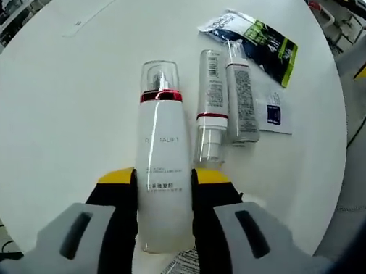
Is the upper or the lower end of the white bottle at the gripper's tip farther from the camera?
upper
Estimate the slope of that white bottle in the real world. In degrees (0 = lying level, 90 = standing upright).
4 degrees
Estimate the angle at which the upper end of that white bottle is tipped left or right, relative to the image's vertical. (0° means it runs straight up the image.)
left by 2 degrees
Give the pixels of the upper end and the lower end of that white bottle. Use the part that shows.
(159, 61) and (167, 252)
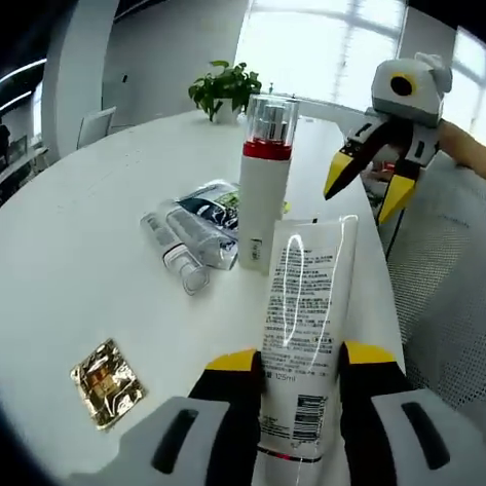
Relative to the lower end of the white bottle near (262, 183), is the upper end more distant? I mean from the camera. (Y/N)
N
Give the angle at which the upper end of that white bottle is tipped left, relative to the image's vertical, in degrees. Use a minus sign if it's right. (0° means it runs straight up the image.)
-9
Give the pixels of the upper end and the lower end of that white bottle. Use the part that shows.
(279, 96) and (251, 272)
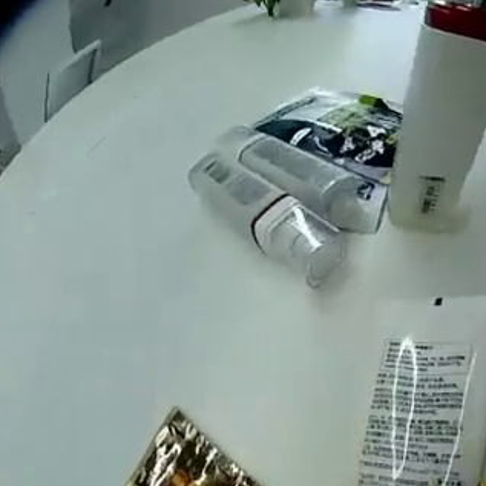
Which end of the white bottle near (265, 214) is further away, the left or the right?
left
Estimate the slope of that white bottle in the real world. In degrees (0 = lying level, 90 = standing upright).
5 degrees
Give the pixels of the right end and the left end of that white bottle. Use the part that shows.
(338, 265) and (194, 165)
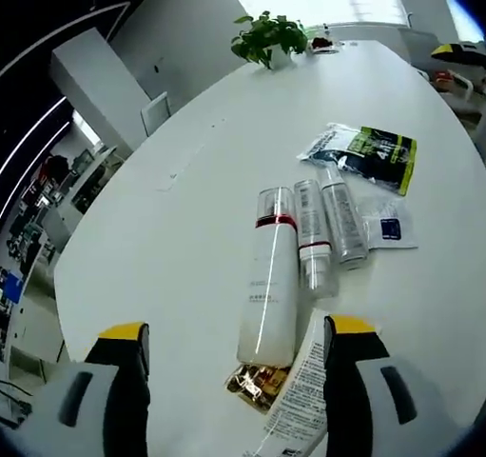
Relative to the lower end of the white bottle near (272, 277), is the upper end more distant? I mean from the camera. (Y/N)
Y
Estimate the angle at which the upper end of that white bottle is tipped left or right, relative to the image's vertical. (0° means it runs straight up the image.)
right by 5 degrees
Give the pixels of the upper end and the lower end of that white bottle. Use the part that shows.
(277, 187) and (262, 365)
